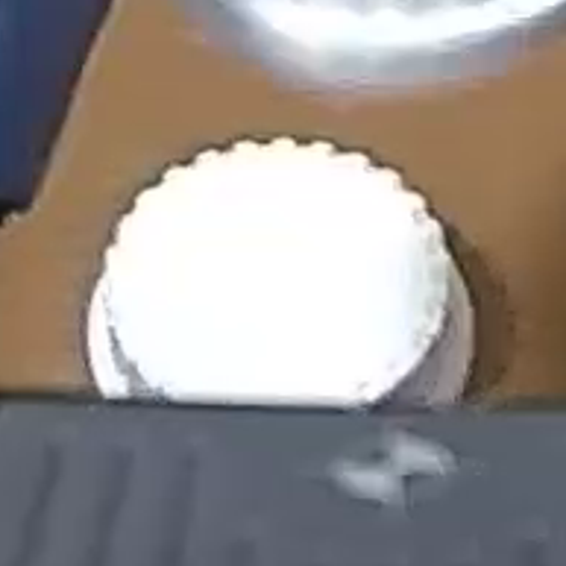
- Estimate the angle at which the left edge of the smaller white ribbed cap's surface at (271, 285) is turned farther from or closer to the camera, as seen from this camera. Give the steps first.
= Normal (right, down, forward): [-0.06, -0.42, -0.91]
Result: farther from the camera by 4°
